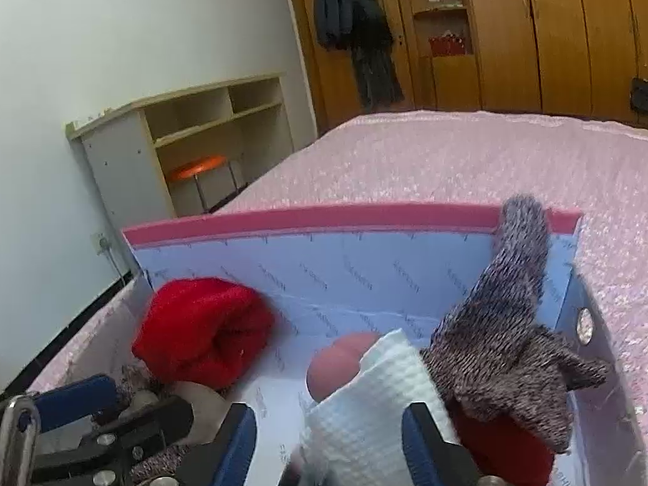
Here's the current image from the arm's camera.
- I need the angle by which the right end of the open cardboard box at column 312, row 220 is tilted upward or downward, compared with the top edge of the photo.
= upward by 3 deg
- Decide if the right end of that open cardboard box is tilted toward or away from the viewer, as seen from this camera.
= toward the viewer
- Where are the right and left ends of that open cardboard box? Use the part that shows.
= column 500, row 217 and column 125, row 238
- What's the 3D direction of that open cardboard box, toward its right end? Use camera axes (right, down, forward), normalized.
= [0.95, -0.03, -0.31]
